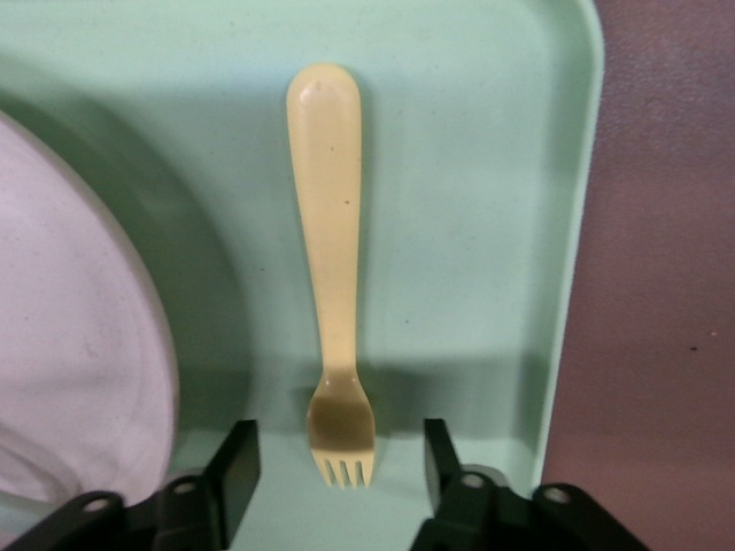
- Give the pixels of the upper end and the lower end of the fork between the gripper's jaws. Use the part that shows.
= [322, 63] and [344, 488]
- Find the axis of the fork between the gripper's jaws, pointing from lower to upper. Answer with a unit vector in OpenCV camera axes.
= [-0.02, -0.93, -0.36]
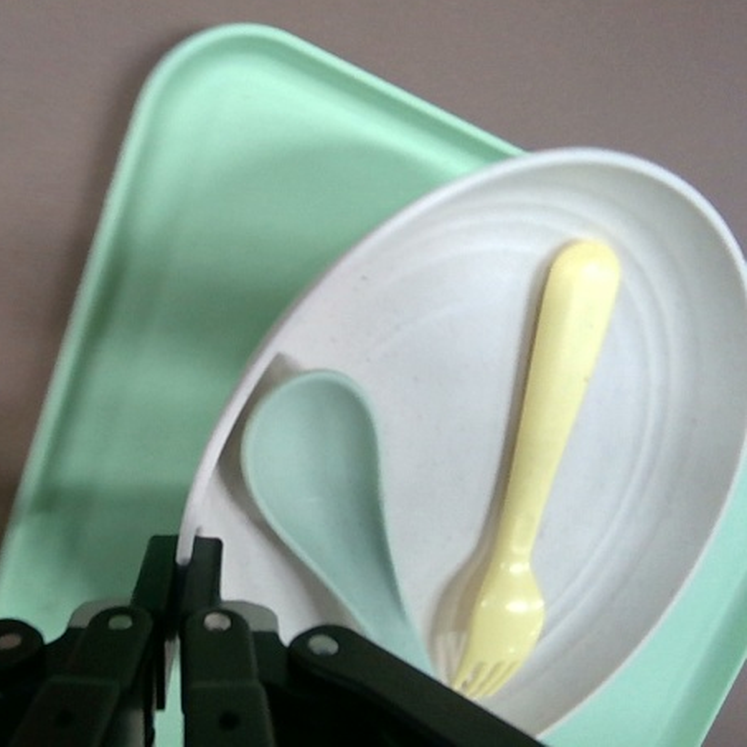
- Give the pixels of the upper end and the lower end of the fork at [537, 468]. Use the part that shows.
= [586, 240] and [484, 703]
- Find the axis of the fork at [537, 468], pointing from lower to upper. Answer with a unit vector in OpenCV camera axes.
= [0.14, -0.96, -0.24]
